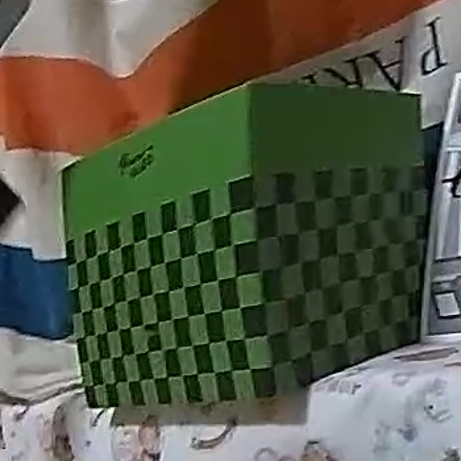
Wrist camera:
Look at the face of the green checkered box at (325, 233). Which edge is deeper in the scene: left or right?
Right.
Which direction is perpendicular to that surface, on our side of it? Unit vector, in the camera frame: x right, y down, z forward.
(0.65, -0.12, -0.75)
